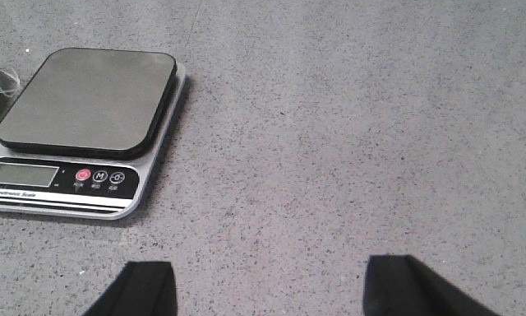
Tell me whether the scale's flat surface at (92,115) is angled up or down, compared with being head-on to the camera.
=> up
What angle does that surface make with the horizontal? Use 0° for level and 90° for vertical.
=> 1°
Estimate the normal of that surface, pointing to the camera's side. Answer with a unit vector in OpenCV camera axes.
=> (0.00, -0.66, -0.75)
